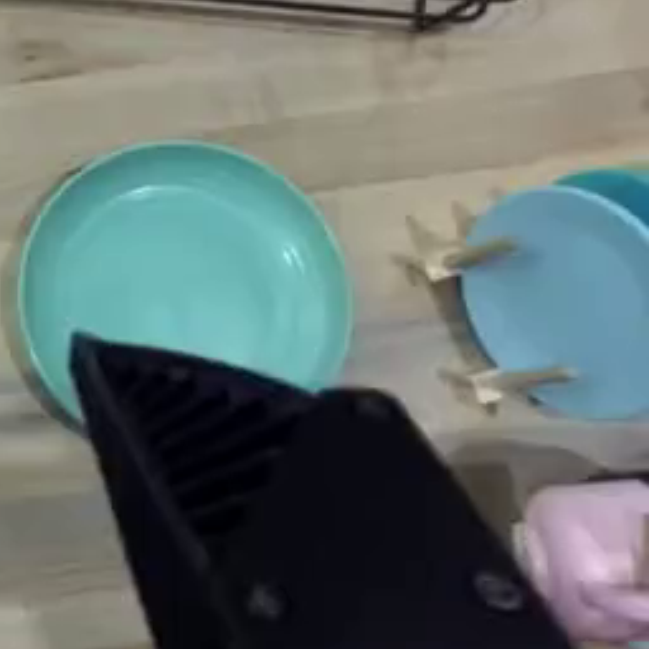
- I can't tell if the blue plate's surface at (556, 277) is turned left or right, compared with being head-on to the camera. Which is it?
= left
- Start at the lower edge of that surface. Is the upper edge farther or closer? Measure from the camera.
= closer
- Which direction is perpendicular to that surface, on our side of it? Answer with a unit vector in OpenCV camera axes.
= (-0.75, 0.31, -0.59)
